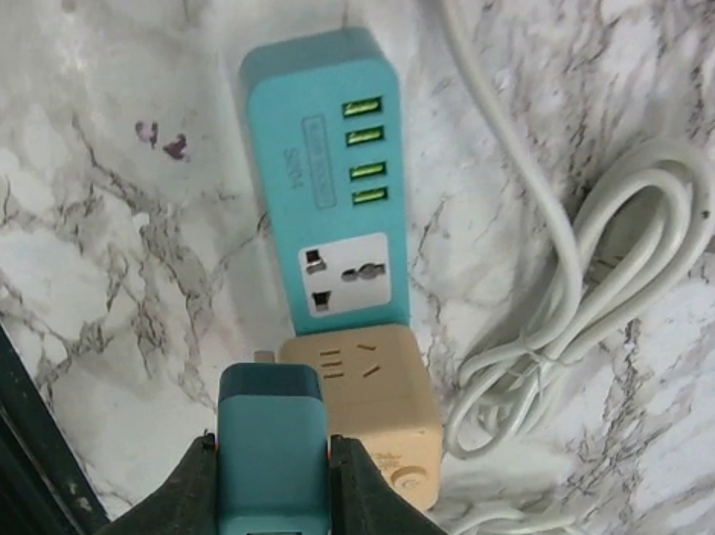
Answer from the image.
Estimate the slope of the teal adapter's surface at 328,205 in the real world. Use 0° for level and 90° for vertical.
0 degrees.
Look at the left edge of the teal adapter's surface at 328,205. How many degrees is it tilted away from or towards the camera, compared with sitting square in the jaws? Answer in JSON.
{"direction": "towards", "degrees": 8}
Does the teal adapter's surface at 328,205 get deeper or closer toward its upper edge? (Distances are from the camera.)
Closer.
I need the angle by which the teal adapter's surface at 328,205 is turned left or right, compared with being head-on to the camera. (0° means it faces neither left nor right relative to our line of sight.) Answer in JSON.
{"direction": "right", "degrees": 10}
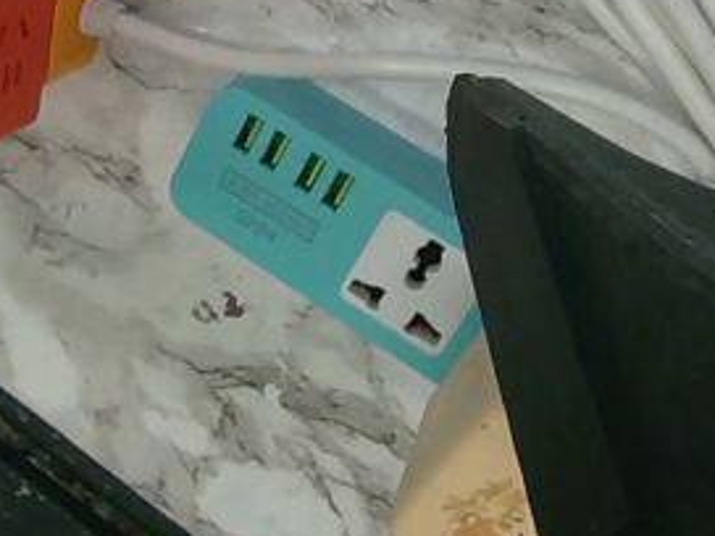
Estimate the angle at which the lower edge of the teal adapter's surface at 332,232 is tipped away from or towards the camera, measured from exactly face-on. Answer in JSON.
{"direction": "away", "degrees": 23}
